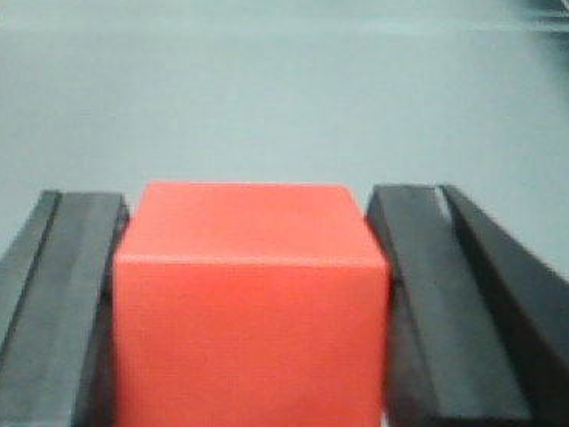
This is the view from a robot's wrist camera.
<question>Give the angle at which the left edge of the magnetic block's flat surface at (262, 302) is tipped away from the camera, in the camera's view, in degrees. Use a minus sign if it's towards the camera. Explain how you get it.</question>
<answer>Normal (right, down, forward): [0.08, 0.40, -0.91]
Result: -4</answer>
